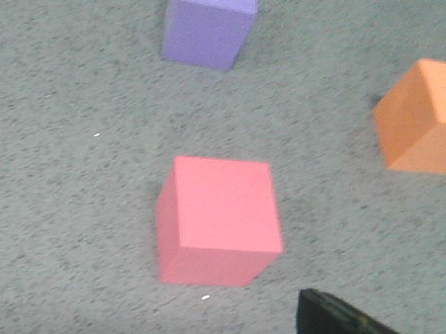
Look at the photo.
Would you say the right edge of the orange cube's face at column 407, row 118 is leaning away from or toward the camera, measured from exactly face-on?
toward

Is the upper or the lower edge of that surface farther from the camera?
upper

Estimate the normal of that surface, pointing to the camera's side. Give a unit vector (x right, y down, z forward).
(-0.95, -0.10, -0.28)

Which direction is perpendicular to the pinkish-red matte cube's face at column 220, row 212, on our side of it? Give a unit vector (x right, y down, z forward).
(0.31, -0.53, -0.79)

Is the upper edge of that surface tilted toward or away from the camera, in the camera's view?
away

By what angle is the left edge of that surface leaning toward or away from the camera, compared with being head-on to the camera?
toward by 20 degrees

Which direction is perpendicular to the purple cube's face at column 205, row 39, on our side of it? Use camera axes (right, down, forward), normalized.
(0.02, 0.83, -0.56)

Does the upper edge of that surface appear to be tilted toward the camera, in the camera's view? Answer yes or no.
yes

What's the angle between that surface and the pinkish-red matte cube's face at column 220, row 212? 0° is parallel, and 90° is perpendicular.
90 degrees

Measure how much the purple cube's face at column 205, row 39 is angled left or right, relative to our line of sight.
right by 1 degree

